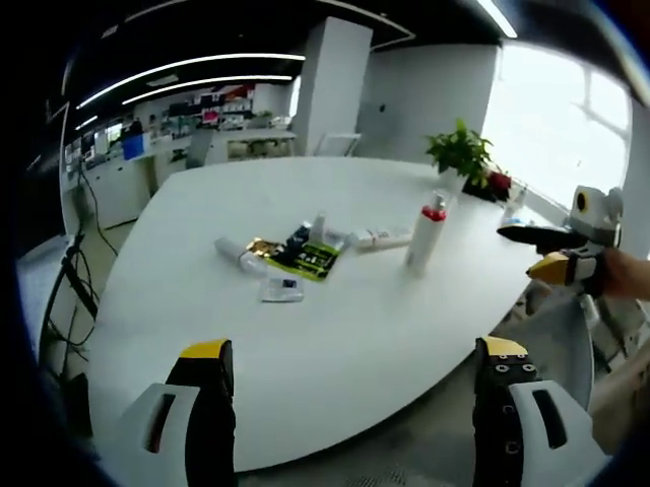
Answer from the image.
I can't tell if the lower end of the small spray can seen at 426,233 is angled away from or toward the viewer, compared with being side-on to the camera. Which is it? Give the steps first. Ends: lower 410,271; upper 441,195
Axis, upper to lower (right, down, forward): x=-0.14, y=0.84, z=0.52
Result: away from the viewer
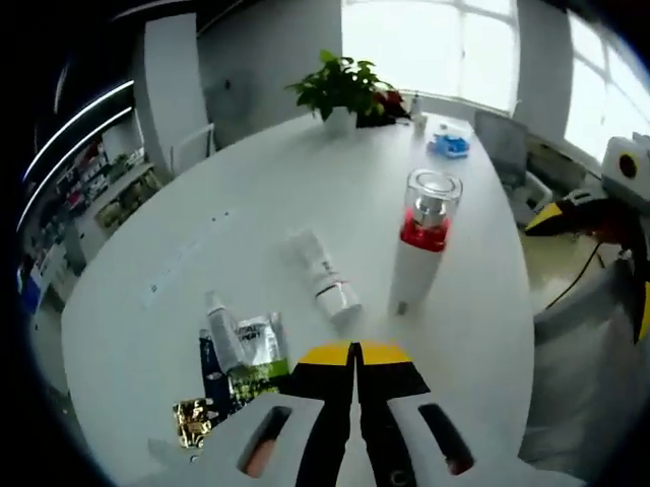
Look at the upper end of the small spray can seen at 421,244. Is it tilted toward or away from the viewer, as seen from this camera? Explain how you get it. Ends: upper 436,171; lower 401,315
Axis, lower to upper (right, down, forward): x=-0.07, y=-0.80, z=-0.59
Result: toward the viewer
